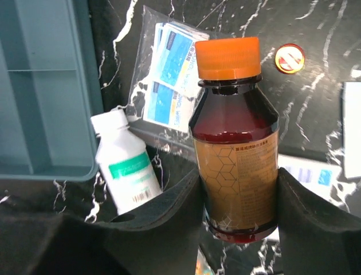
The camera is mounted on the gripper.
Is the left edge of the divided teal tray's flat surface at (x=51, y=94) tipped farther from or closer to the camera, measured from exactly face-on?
Farther
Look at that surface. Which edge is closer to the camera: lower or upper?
Upper
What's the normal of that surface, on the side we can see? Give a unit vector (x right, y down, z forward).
[-0.35, 0.24, -0.91]
